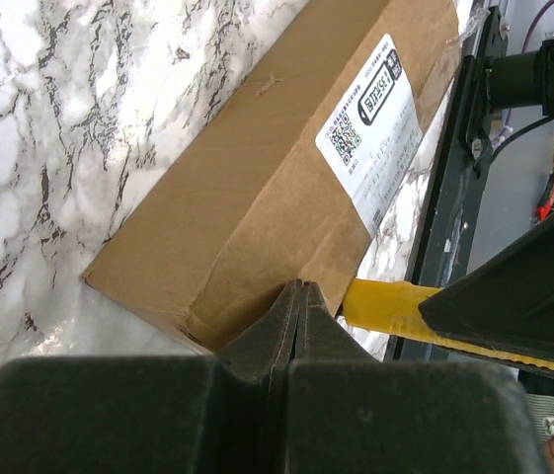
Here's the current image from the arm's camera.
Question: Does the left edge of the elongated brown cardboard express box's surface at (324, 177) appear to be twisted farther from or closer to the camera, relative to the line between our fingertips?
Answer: closer to the camera

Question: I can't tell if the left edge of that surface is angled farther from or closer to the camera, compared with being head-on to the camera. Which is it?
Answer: closer to the camera

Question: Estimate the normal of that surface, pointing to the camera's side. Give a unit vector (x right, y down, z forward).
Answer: (0.67, 0.09, -0.74)

